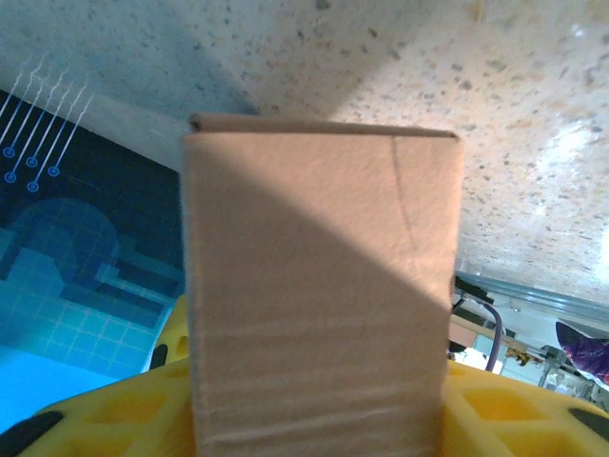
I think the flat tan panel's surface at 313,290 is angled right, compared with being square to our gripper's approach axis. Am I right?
Yep
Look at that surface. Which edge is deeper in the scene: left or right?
The right edge
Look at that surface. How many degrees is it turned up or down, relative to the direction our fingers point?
17° up
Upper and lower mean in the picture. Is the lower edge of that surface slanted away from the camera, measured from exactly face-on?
Yep
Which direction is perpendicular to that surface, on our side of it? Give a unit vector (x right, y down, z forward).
(0.19, 0.15, -0.97)
